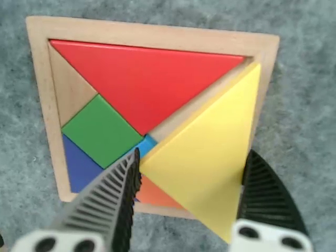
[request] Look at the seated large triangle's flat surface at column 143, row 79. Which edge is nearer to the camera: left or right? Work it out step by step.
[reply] Normal (right, down, forward): x=-0.09, y=0.44, z=-0.89
Result: The right edge.
